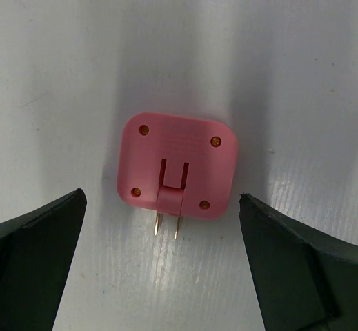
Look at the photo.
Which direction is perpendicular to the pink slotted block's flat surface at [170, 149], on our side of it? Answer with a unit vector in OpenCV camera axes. [-0.14, 0.15, -0.98]
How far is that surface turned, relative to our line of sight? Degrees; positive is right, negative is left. -10
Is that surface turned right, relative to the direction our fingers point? no
